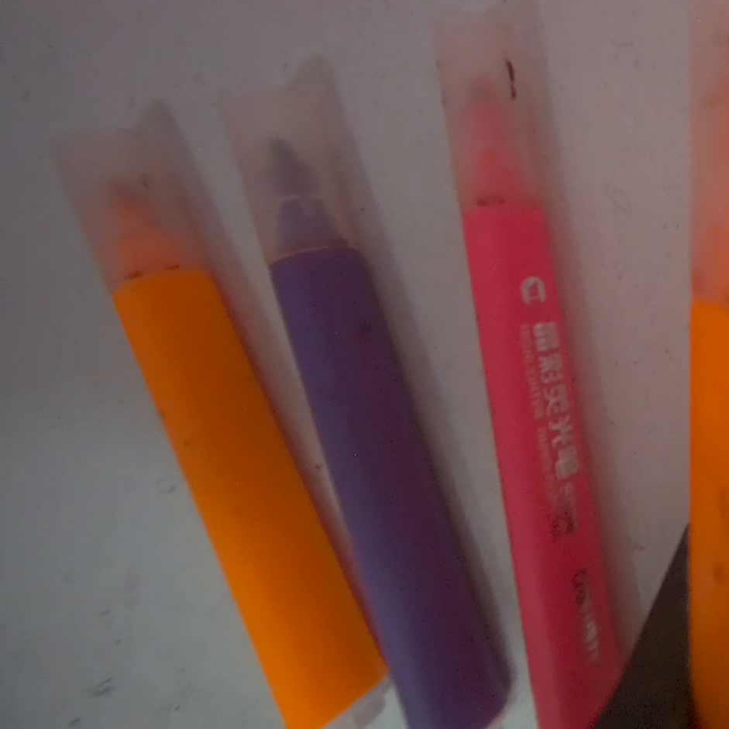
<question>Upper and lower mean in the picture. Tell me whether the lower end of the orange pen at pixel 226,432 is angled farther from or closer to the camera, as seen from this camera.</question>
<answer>closer</answer>
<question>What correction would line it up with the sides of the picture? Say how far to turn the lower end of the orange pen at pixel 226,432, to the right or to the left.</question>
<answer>turn it left by 21°</answer>
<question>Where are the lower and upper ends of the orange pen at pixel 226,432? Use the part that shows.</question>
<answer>335,720 and 110,131</answer>
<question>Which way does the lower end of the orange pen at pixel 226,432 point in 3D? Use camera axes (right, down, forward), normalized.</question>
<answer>(0.37, 0.89, -0.28)</answer>
